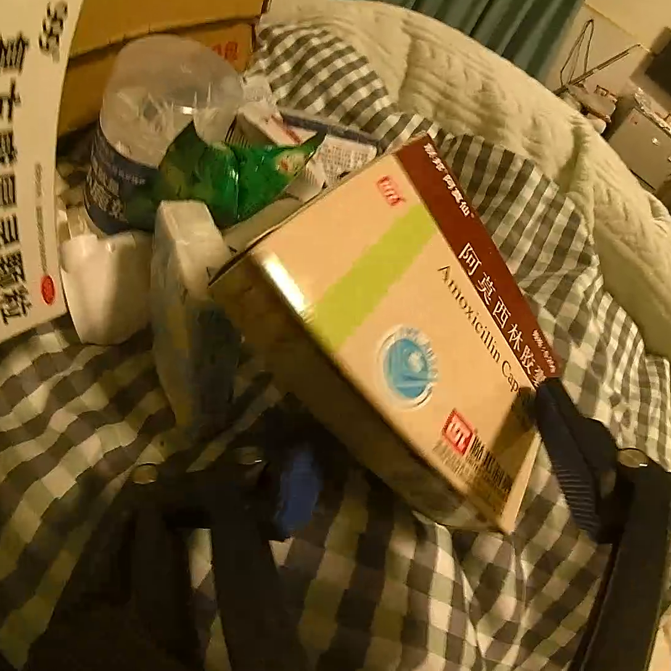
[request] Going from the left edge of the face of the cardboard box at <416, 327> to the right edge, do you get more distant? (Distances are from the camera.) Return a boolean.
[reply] true
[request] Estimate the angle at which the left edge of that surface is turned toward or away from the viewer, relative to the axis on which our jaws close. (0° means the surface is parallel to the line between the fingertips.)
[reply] 47 degrees toward the viewer
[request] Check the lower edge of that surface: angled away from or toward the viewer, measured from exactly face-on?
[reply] toward the viewer
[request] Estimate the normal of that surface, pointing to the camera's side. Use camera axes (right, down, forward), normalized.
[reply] x=0.54, y=-0.19, z=-0.82
